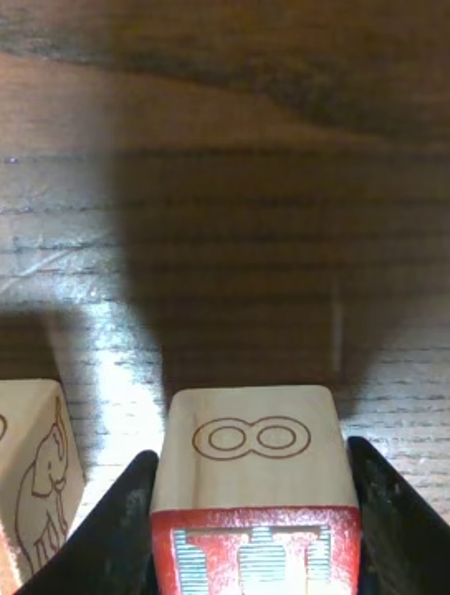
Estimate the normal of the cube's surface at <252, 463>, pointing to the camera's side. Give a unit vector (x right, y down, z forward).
(-0.04, -0.91, -0.42)
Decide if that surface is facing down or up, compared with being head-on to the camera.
Up
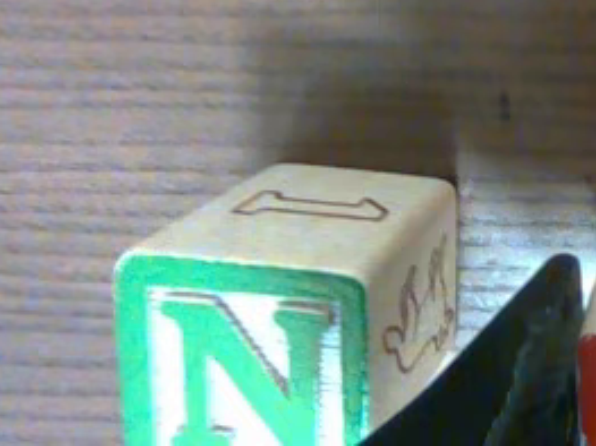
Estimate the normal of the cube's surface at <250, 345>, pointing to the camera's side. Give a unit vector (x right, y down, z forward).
(-0.47, 0.35, -0.81)
